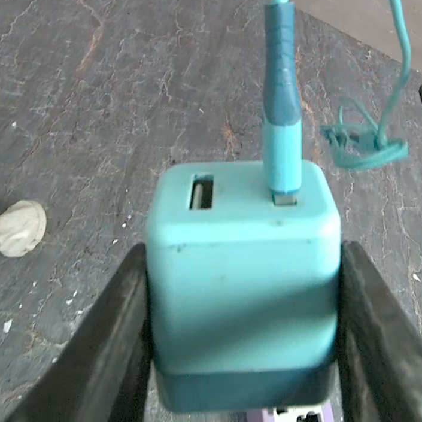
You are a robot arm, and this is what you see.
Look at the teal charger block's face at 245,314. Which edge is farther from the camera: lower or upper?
The lower edge.
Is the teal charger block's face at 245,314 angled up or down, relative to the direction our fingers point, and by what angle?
Up by 17 degrees.
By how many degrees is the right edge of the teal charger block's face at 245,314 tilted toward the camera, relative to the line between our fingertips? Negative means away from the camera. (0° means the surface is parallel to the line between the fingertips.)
-1
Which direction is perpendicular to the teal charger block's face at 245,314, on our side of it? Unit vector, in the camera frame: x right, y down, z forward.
x=-0.05, y=0.51, z=-0.86
